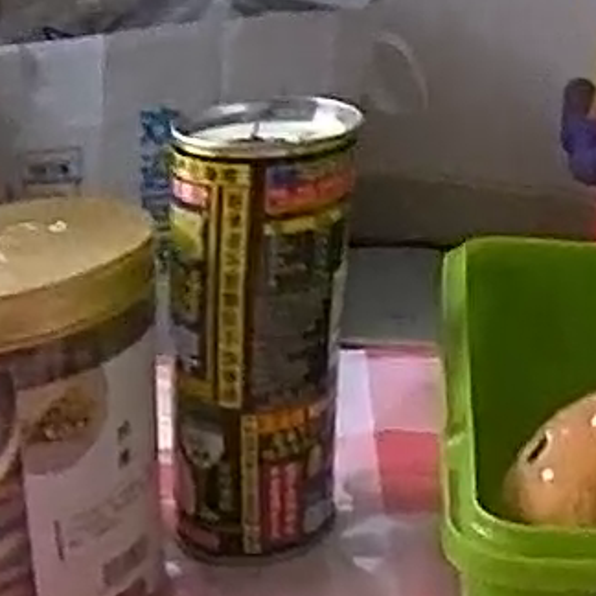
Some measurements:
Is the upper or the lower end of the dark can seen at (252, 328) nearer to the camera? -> upper
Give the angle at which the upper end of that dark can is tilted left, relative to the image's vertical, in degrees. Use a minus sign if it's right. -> -1
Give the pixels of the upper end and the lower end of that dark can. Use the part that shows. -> (262, 99) and (257, 558)
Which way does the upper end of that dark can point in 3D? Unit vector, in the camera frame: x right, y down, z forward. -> (-0.02, -0.93, -0.36)
